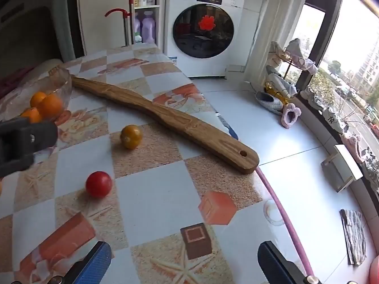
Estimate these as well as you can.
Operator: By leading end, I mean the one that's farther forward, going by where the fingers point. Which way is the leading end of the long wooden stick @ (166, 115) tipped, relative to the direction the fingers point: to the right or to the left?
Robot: Left
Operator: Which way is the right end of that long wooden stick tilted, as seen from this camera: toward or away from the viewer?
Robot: Toward
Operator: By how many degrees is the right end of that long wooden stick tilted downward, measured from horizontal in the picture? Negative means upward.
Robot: 25
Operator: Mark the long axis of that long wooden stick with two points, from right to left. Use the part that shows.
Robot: (256, 166) and (70, 79)
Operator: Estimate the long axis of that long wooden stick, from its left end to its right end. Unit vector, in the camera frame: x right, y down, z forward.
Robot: x=0.82, y=0.46, z=-0.34
